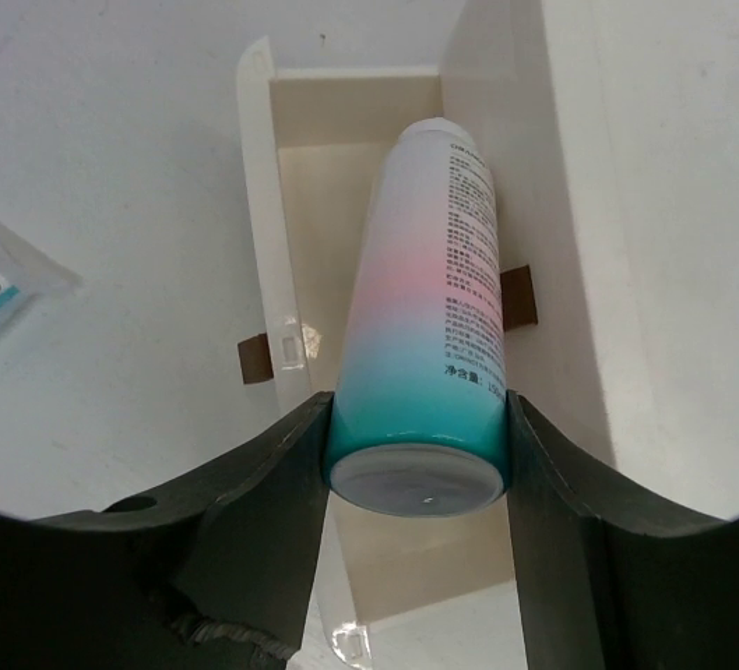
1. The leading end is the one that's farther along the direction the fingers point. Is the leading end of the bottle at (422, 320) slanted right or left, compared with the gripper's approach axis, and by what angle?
right by 1 degree
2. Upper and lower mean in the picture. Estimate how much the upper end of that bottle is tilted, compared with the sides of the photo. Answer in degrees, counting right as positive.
3
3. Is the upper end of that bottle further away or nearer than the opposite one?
further away
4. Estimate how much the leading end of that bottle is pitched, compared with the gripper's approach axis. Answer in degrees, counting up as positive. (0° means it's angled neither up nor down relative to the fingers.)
3
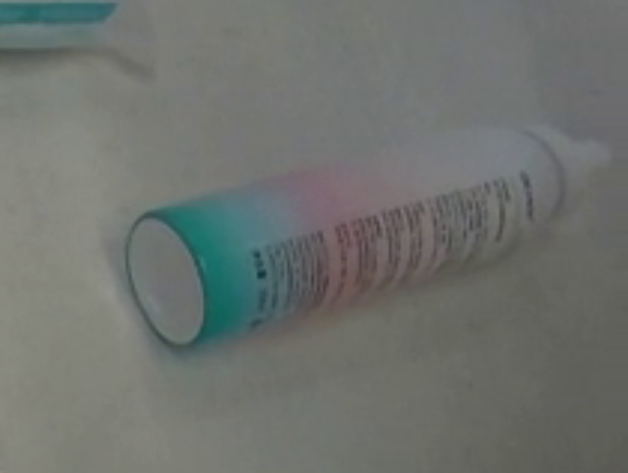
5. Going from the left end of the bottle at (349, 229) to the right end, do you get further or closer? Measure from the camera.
further
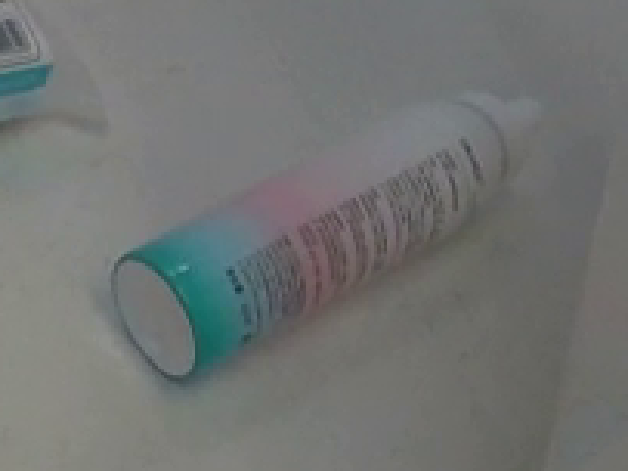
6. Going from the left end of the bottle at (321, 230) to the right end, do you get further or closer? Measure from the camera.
further
